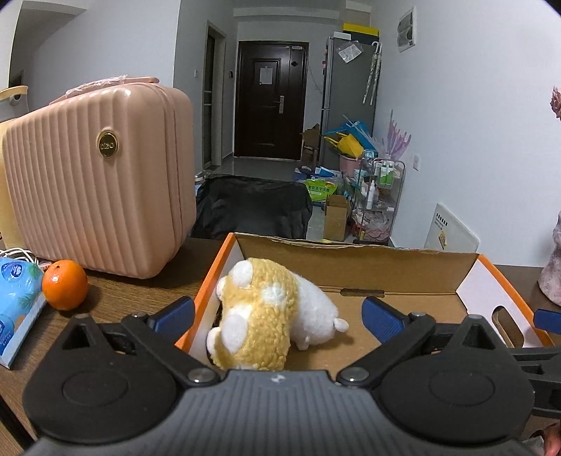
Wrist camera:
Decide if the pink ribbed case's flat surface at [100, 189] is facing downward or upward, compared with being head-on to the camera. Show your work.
Normal (right, down, forward): [-0.04, 0.44, -0.90]
Result: Downward.
